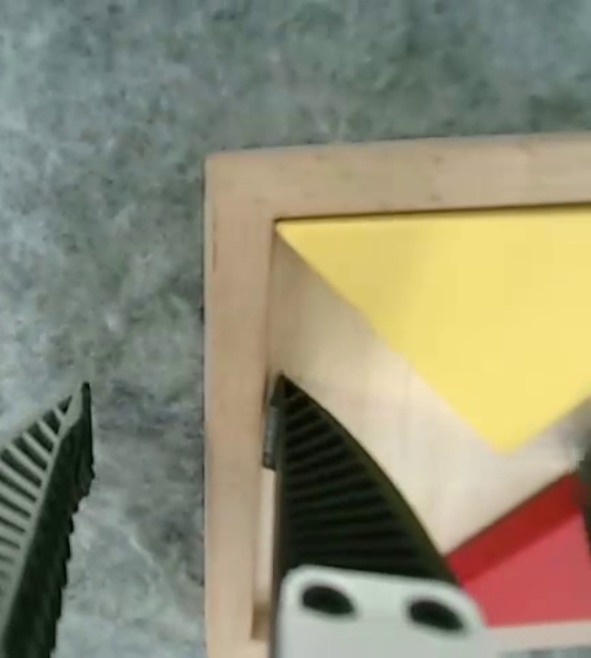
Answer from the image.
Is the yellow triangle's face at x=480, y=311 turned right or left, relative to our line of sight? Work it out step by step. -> Normal (right, down, forward): (0.25, 0.47, -0.84)
Result: Right.
